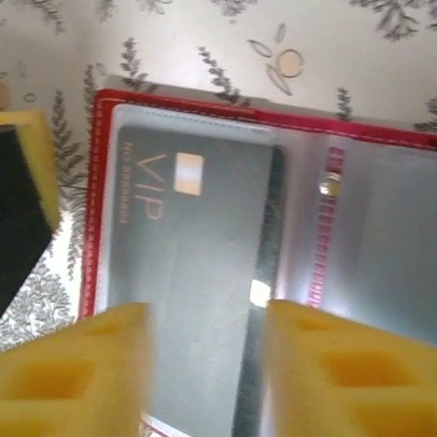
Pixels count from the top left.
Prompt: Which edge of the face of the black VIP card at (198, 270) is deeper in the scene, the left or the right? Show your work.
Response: Normal (right, down, forward): x=-0.52, y=0.18, z=-0.84
Result: The left edge.

